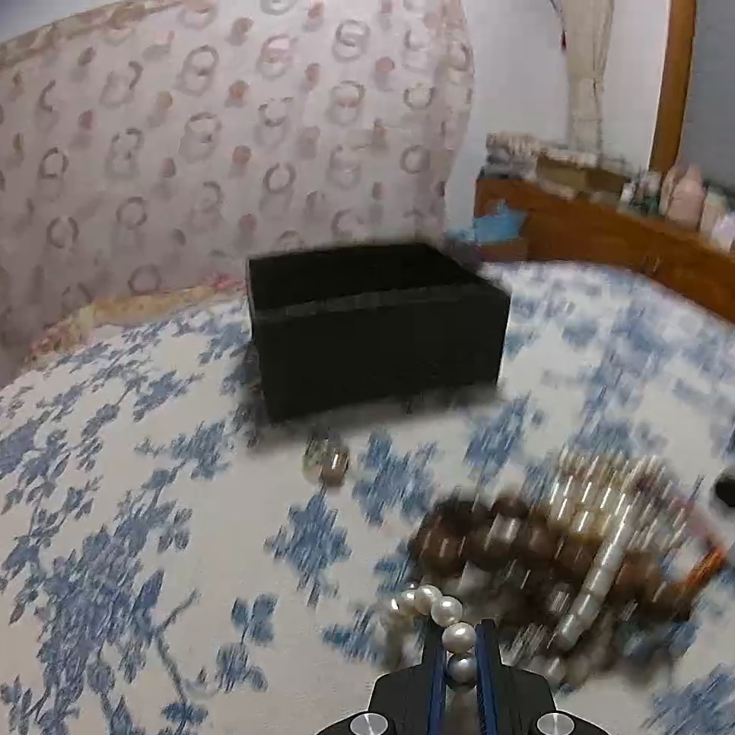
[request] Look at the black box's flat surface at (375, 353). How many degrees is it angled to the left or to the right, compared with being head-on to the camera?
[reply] Right by 17°
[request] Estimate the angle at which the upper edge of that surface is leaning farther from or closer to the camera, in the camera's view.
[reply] Closer by 27°
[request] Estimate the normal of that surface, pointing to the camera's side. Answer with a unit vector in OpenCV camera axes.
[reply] x=0.26, y=0.47, z=-0.85
